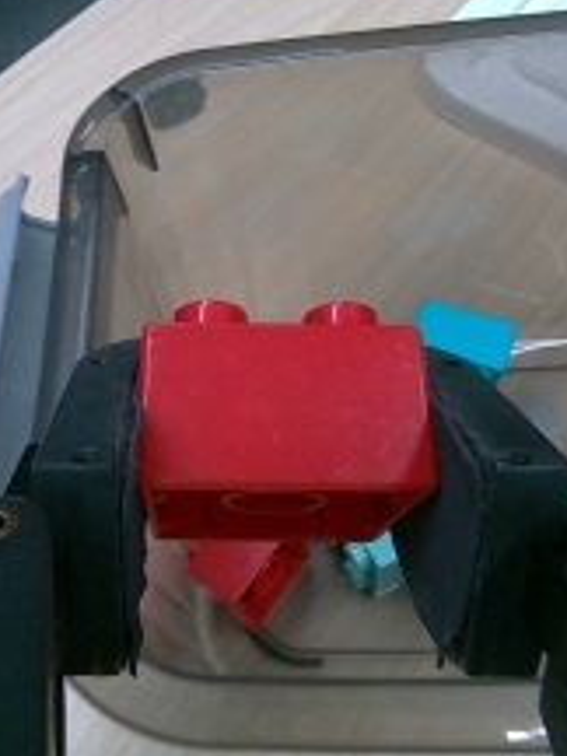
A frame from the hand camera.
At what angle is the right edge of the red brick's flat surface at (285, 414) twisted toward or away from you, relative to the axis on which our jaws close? 0 degrees.
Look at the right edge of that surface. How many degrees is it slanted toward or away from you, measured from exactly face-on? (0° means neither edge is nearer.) Away from me by 6 degrees.
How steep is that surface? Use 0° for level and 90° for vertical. 8 degrees.
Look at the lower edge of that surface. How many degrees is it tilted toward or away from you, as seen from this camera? Toward me by 22 degrees.
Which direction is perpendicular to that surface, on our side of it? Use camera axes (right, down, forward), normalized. [0.09, -0.42, -0.91]
